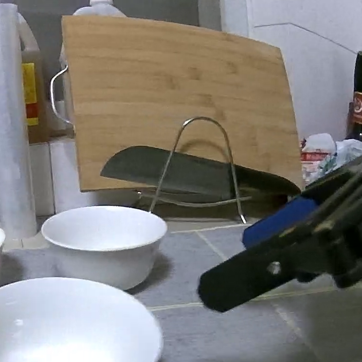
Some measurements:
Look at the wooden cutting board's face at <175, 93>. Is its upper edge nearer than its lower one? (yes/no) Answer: no
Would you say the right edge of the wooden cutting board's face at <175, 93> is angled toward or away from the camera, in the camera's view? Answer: away from the camera
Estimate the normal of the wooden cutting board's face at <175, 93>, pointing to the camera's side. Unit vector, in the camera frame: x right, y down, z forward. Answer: x=0.43, y=-0.10, z=-0.90
